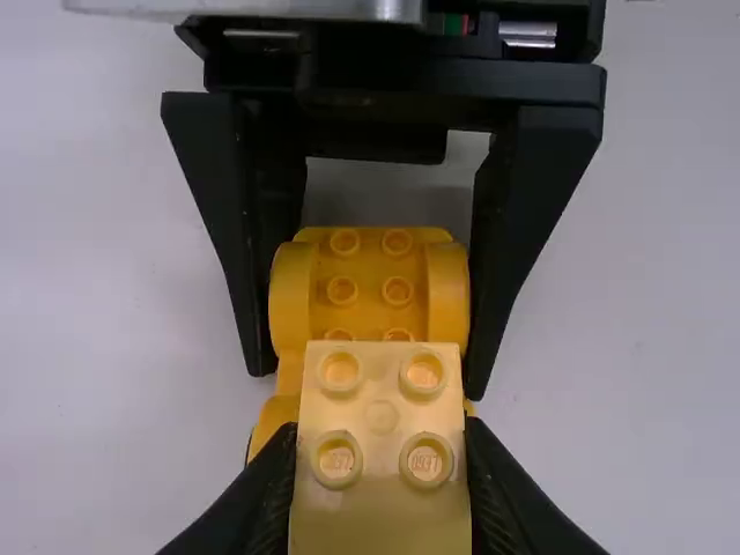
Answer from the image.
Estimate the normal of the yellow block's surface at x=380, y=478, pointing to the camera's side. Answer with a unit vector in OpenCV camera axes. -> [-0.03, -0.44, -0.90]
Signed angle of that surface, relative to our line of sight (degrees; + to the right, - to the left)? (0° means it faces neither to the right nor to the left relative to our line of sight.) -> 0
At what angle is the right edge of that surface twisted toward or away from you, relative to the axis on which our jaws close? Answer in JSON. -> {"direction": "none", "degrees": 0}
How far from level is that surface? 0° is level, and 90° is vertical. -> 1°
